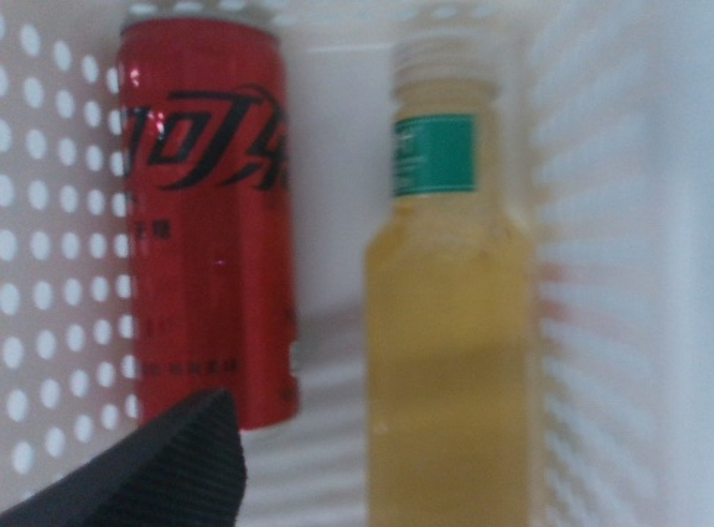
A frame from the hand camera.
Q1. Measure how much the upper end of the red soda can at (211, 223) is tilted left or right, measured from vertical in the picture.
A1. left by 3 degrees

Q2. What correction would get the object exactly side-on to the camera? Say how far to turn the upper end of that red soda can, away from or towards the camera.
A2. turn it towards the camera by 3 degrees

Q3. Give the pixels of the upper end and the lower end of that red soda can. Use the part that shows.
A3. (200, 2) and (221, 433)

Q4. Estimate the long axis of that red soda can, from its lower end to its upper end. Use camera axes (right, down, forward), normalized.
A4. x=-0.04, y=-1.00, z=-0.01

